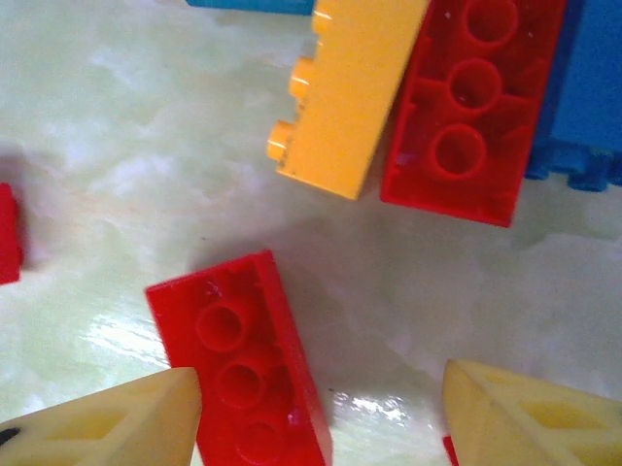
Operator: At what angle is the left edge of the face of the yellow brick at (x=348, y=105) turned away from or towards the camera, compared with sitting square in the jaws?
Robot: Away by 4°.
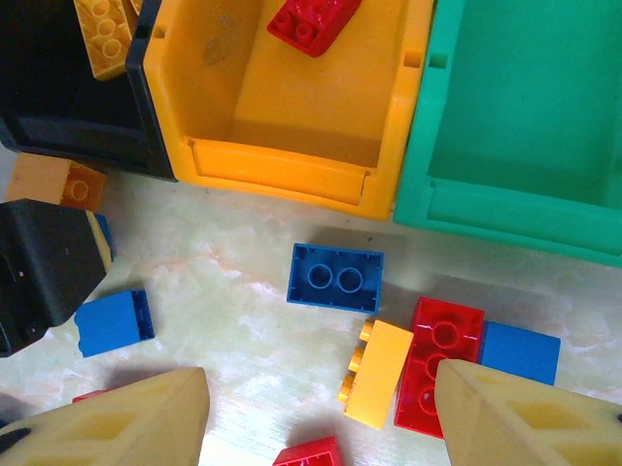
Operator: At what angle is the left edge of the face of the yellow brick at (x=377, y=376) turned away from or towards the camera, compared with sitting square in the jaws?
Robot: Away by 8°.
